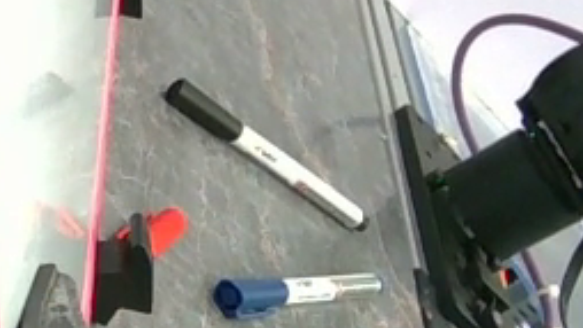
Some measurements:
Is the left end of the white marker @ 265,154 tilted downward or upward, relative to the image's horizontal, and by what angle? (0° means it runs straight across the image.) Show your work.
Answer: Ends: left 169,86; right 366,225
Result: 35° up
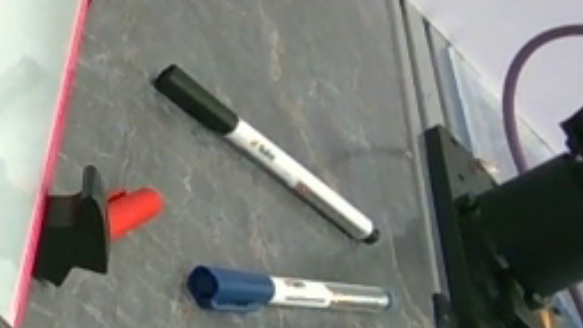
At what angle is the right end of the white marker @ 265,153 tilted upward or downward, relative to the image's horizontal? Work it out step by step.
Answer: Ends: right 377,240; left 161,73
Result: 38° down
